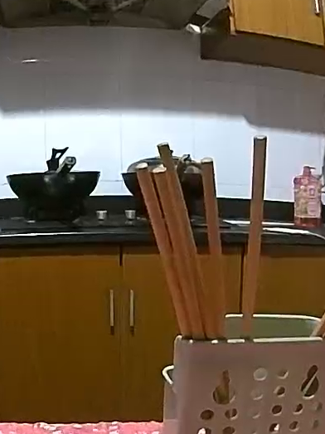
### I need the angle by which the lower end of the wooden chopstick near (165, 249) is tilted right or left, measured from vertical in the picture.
right by 15 deg

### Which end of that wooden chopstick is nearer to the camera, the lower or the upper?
the upper end

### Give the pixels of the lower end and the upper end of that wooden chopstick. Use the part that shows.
(186, 334) and (141, 165)

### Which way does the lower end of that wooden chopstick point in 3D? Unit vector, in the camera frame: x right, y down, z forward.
[0.21, 0.84, 0.49]

